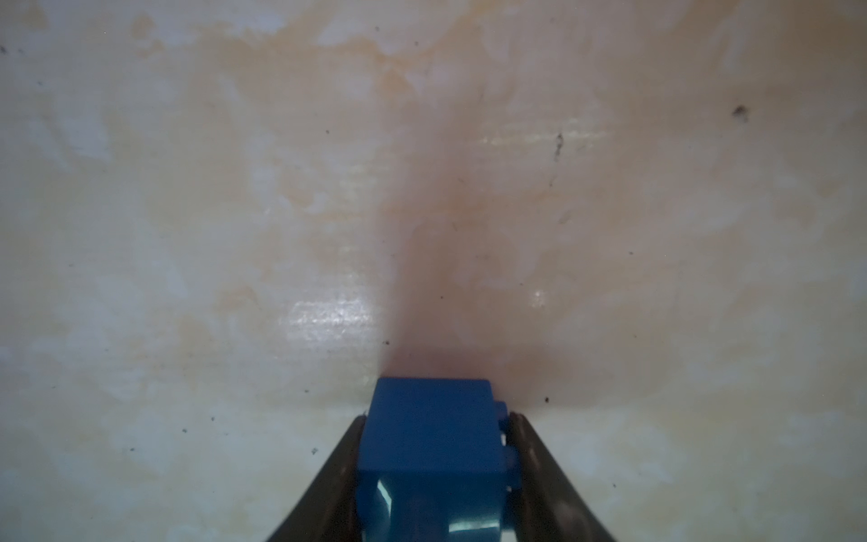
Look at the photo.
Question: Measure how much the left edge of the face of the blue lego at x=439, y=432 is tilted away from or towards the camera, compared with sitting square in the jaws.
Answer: towards by 1 degree

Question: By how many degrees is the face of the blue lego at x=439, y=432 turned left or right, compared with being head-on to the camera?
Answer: right by 1 degree

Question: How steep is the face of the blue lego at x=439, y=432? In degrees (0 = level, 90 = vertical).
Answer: 88 degrees

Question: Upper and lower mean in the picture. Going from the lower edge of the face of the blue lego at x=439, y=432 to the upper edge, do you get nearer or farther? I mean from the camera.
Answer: farther

